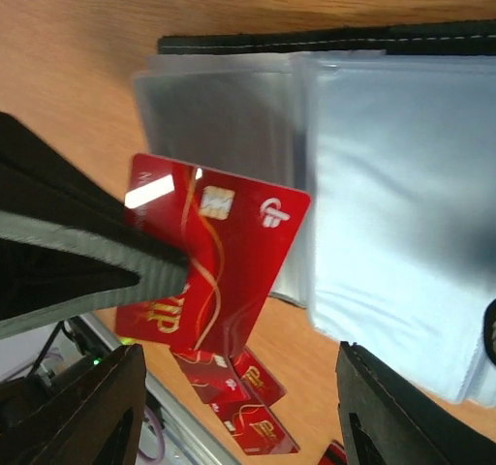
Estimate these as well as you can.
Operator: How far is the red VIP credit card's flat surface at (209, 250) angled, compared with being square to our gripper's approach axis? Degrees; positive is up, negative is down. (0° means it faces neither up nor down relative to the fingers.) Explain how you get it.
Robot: Normal (right, down, forward): (-0.03, 0.59, -0.81)
Fingers: (-0.01, -0.44, 0.90)
Result: -10
